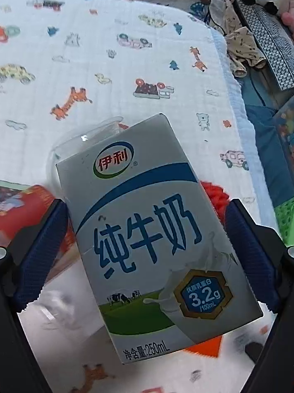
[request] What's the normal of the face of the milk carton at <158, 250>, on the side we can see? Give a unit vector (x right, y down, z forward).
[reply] (-0.23, -0.25, -0.94)
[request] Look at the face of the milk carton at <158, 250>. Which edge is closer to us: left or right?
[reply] Right
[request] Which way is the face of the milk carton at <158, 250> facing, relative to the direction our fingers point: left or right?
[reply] Left
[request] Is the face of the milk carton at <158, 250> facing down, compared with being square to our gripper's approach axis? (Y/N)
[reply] N
